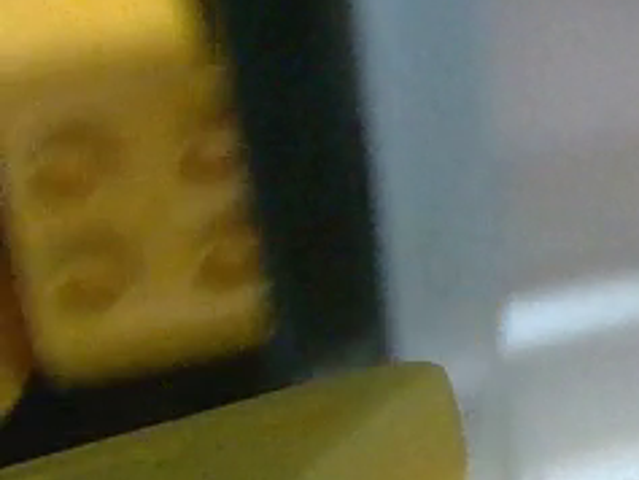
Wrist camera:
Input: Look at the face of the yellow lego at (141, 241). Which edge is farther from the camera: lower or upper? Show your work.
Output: Normal (right, down, forward): x=-0.01, y=0.53, z=-0.85
Result: Lower
